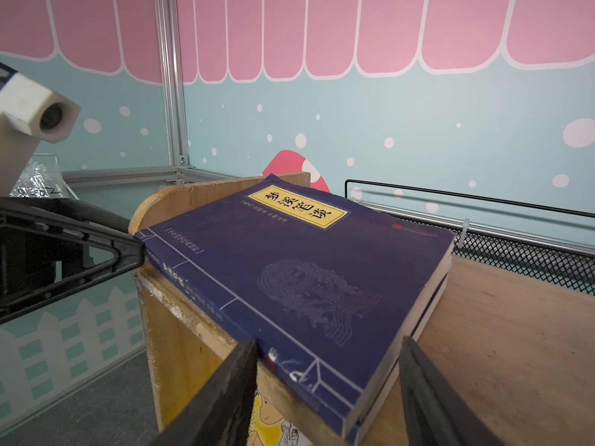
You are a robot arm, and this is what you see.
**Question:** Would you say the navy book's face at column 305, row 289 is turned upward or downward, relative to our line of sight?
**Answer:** up

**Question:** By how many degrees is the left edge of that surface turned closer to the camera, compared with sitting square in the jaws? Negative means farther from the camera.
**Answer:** -2

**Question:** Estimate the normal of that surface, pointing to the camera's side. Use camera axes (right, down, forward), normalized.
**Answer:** x=-0.08, y=-0.88, z=-0.47

